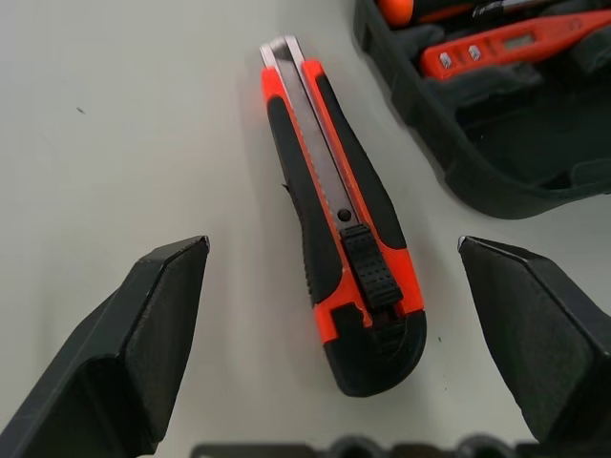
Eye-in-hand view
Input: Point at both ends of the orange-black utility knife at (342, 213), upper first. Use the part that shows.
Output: (286, 35) and (396, 389)
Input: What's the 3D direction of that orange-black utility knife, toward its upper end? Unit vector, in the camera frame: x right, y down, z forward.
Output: (-0.23, -0.88, 0.41)
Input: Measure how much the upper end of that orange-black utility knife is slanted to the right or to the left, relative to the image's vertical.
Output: 17 deg left
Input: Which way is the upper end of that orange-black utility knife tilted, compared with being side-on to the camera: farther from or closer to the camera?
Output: farther
